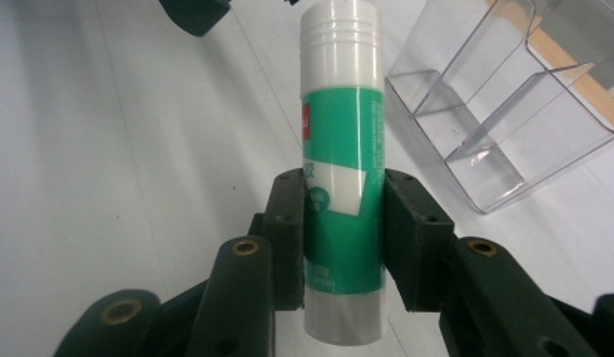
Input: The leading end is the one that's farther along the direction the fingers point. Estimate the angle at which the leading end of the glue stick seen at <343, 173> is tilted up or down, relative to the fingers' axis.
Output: 70° up
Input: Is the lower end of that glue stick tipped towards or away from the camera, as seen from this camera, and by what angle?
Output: 3° towards the camera
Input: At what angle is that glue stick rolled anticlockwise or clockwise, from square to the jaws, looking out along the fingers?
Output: 3° anticlockwise
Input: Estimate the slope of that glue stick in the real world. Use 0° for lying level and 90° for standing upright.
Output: 27°
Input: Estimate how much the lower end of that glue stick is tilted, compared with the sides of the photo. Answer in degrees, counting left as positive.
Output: -3
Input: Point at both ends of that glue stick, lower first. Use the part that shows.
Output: <351, 344> and <335, 0>
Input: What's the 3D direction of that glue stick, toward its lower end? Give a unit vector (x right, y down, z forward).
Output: (0.04, 1.00, -0.03)
